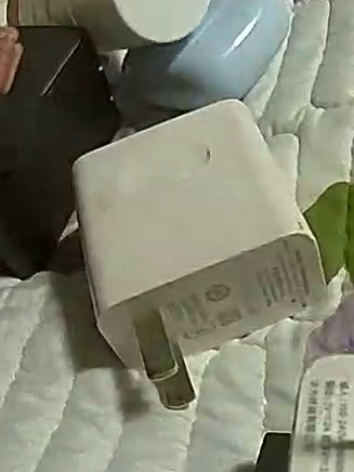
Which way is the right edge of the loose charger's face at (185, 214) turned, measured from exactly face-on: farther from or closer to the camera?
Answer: closer
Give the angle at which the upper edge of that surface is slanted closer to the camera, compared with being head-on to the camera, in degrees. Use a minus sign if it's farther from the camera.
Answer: -42
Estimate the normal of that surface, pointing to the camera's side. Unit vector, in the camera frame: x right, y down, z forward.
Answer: x=-0.24, y=-0.63, z=-0.74
